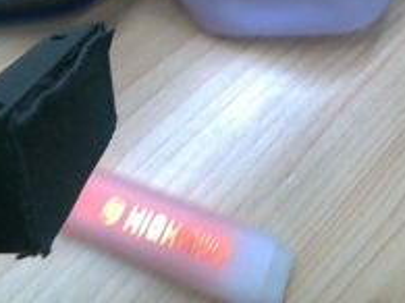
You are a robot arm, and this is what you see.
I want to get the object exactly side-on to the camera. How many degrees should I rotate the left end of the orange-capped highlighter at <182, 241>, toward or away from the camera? turn it toward the camera by 9°
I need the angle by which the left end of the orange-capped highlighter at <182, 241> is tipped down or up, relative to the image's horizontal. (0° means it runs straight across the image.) up by 20°
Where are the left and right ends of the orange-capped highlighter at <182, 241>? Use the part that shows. <76, 202> and <288, 280>
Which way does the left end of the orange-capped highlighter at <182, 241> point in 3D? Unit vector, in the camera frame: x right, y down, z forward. (-0.93, -0.32, 0.18)
